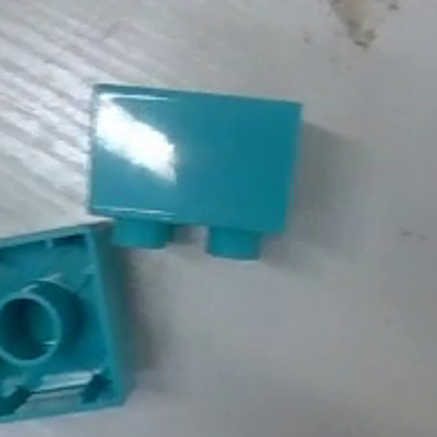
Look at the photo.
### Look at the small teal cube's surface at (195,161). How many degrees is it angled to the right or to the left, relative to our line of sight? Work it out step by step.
Normal (right, down, forward): (-0.03, 0.00, -1.00)
Result: to the left by 3 degrees

